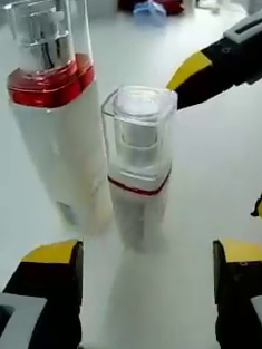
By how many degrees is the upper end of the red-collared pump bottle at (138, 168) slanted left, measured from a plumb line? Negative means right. 0
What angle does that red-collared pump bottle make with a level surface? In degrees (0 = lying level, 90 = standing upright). 81 degrees
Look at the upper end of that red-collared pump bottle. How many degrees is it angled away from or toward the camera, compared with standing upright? Away by 8 degrees
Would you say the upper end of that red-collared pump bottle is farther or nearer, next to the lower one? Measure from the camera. Nearer
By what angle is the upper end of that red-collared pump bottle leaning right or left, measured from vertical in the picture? Right by 1 degree
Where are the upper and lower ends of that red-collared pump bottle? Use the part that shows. (139, 86) and (136, 250)
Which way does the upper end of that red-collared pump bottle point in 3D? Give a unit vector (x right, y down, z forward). (0.00, -0.75, -0.66)
